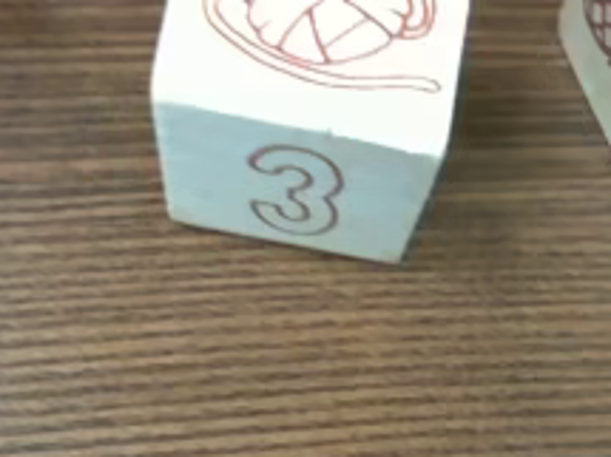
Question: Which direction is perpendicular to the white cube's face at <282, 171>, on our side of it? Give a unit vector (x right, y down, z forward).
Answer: [-0.16, 0.89, -0.42]

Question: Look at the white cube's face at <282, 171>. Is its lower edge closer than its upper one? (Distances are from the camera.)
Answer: No.

